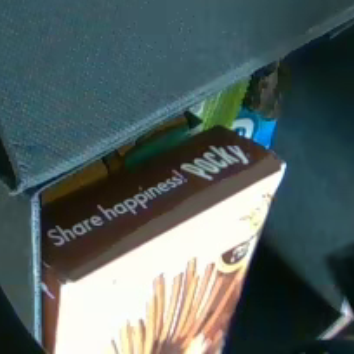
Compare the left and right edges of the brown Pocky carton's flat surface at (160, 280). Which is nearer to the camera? the left edge
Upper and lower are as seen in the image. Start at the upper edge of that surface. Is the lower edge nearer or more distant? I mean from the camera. more distant
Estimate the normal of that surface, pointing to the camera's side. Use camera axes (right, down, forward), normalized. [0.70, 0.50, -0.50]
